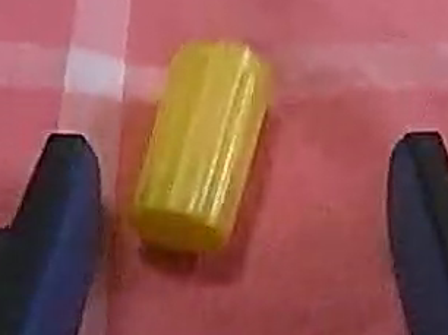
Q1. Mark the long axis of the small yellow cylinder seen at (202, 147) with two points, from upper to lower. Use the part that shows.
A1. (228, 40) and (175, 252)

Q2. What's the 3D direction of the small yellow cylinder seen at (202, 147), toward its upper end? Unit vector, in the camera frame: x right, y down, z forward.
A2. [0.20, -0.88, 0.43]

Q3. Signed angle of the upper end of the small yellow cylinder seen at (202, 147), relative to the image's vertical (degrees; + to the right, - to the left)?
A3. 14

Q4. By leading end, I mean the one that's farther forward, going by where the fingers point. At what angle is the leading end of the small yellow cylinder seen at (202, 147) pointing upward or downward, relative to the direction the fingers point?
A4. Up by 34°.

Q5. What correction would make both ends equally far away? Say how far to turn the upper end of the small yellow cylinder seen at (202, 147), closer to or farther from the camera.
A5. Turn it closer to the camera by 27°.

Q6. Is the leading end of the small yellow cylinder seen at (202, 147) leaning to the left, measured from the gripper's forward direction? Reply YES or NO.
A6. NO

